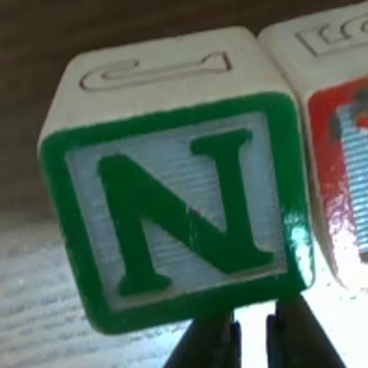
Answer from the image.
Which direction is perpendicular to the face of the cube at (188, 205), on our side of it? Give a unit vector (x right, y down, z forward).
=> x=0.04, y=0.45, z=-0.89
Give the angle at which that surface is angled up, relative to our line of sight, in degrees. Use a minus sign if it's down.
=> -29
